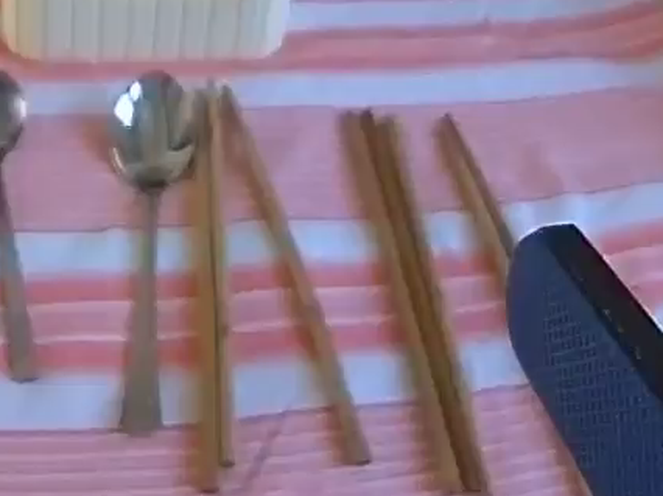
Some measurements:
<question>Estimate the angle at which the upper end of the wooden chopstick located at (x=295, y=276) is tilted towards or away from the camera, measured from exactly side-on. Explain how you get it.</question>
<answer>Ends: upper (x=222, y=87); lower (x=365, y=464)
Axis, lower to upper (right, down, forward): [-0.31, -0.71, 0.64]
Result: away from the camera by 41°</answer>
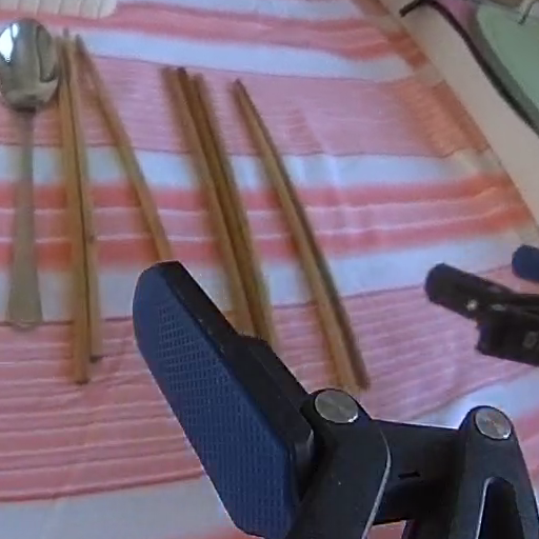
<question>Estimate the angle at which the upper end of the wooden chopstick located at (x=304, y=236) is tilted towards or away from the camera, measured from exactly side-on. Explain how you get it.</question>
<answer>Ends: upper (x=235, y=83); lower (x=356, y=394)
Axis, lower to upper (right, down, forward): [-0.32, -0.83, 0.46]
Result: away from the camera by 30°</answer>
